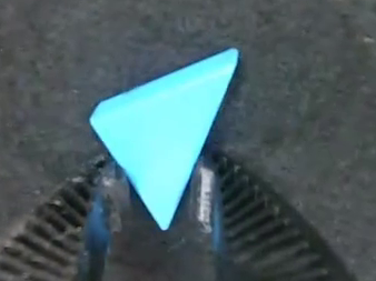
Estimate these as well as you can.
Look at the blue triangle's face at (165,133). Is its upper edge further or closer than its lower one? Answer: closer
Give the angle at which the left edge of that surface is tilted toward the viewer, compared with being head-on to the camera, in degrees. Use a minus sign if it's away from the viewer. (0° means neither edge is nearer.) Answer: -11
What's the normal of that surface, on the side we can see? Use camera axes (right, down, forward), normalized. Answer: [-0.12, 0.51, -0.85]
